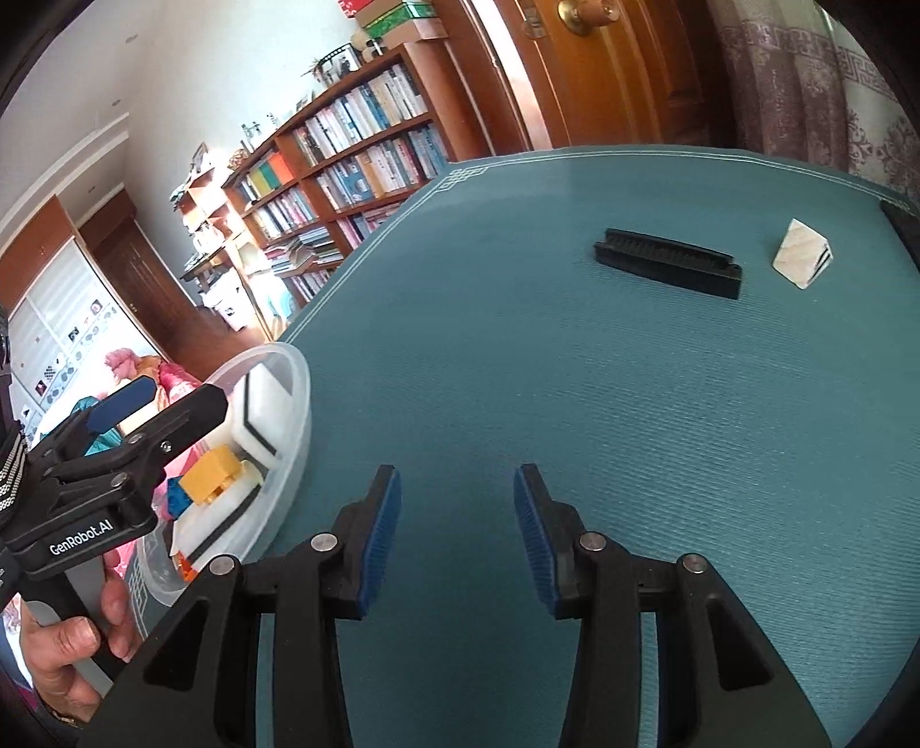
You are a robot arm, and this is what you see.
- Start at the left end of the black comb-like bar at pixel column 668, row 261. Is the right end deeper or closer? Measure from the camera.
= Closer.
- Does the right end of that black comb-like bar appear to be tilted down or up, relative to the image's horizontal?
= Down.
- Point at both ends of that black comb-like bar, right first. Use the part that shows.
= column 741, row 285 and column 594, row 242
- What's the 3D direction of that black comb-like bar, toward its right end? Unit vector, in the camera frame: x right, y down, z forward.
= x=0.66, y=0.37, z=-0.65
